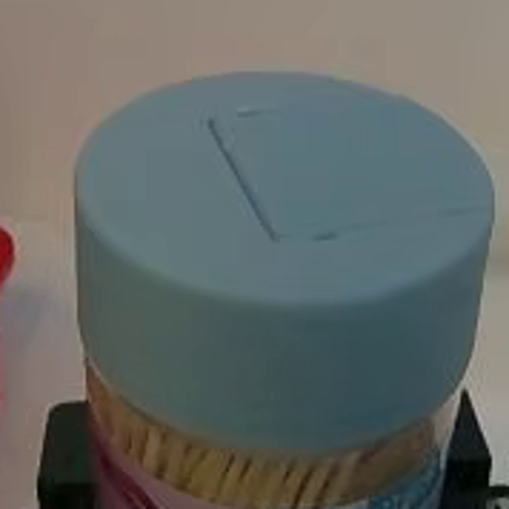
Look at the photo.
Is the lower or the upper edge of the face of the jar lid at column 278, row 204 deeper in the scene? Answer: Upper.
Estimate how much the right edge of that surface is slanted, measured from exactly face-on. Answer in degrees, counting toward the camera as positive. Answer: -8
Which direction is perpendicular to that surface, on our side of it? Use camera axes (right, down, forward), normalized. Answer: x=0.07, y=-0.78, z=-0.62
